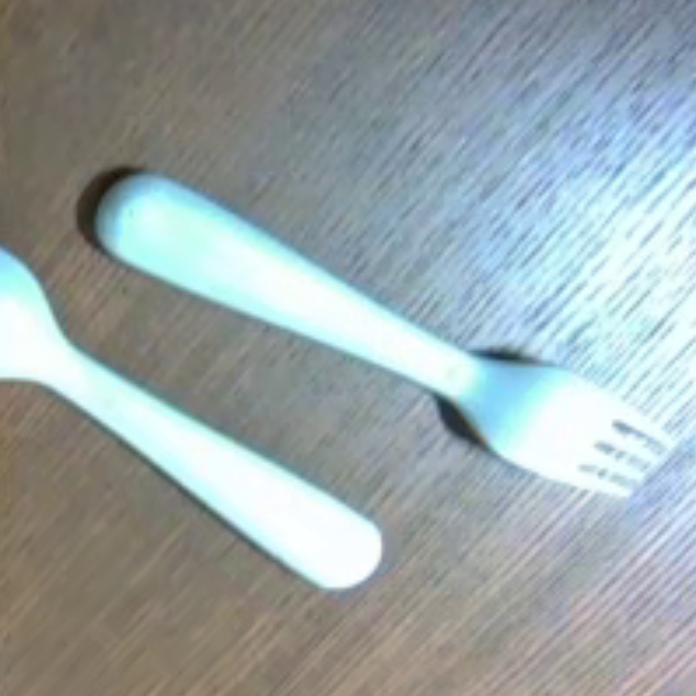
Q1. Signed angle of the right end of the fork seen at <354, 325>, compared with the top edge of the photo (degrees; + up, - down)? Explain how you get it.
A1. Ends: right <651, 474>; left <101, 200>
Result: -26

